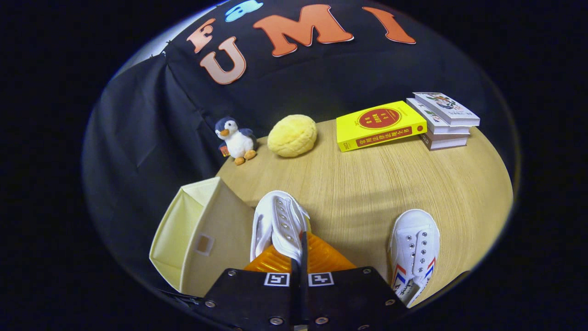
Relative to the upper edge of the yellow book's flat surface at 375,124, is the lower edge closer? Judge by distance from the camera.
Yes
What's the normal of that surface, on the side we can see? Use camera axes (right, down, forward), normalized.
[-0.52, -0.65, -0.56]
